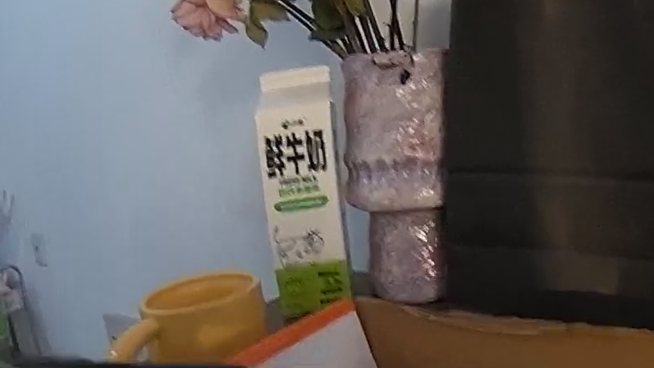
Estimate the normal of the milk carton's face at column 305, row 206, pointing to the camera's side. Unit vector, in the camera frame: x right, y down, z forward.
[-0.08, 0.10, -0.99]
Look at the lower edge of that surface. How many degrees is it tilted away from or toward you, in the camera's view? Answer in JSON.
{"direction": "away", "degrees": 8}
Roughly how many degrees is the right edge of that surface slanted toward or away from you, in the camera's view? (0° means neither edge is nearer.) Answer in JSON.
{"direction": "toward", "degrees": 7}
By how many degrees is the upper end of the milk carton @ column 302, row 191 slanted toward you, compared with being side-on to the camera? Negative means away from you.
5
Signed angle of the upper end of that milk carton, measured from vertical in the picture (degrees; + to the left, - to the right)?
5
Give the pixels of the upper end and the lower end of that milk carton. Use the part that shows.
column 296, row 69 and column 316, row 313
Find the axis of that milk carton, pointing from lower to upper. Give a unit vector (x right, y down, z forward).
[-0.09, -0.99, -0.08]
